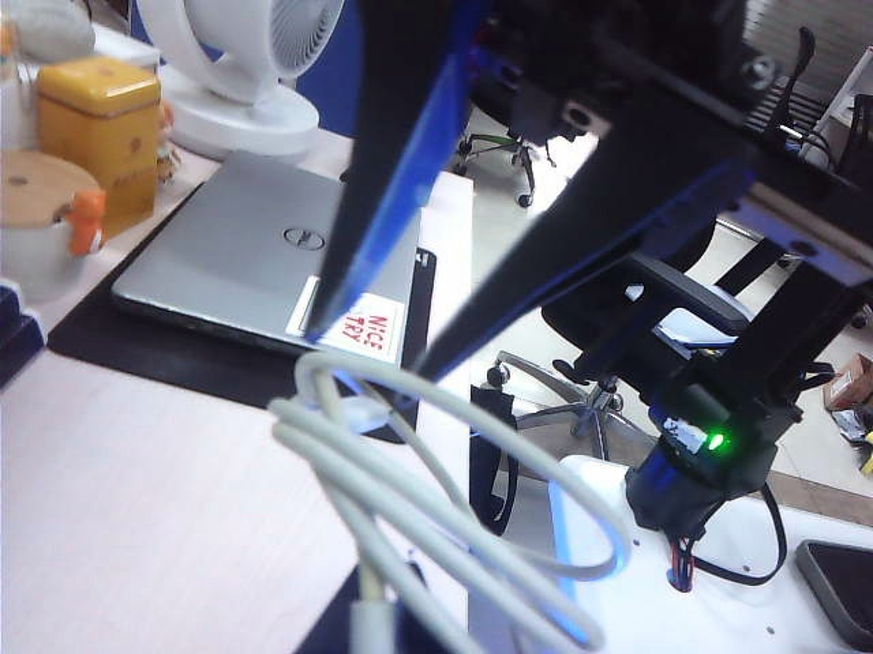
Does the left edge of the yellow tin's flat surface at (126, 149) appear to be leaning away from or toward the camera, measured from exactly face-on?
Toward.
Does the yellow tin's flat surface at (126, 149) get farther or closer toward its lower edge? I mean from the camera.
Farther.
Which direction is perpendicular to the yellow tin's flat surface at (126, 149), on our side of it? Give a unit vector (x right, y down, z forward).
x=0.91, y=0.41, z=-0.08
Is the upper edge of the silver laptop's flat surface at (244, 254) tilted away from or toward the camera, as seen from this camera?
Away.
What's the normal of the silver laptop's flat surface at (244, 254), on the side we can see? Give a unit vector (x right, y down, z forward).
x=0.32, y=-0.77, z=-0.56
